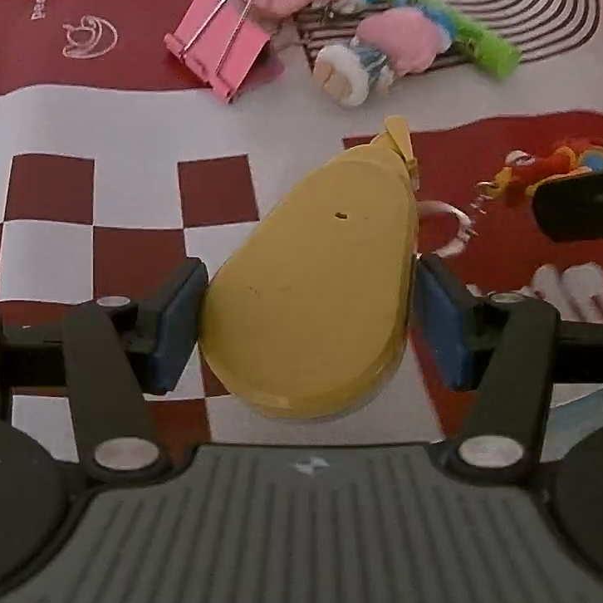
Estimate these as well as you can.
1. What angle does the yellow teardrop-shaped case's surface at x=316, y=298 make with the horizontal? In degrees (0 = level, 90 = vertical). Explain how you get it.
Normal (right, down, forward): (-0.18, -0.47, -0.87)
Up: (0.09, -0.49, -0.87)
Result: 15 degrees
